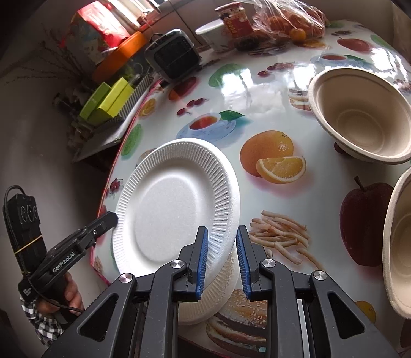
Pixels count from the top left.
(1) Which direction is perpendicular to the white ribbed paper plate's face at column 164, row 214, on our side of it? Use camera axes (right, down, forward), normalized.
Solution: x=-0.50, y=-0.39, z=-0.78
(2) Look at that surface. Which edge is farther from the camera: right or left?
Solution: left
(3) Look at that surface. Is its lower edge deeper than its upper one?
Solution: no
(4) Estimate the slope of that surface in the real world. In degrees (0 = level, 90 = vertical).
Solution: 1 degree
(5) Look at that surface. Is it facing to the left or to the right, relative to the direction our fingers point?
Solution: left
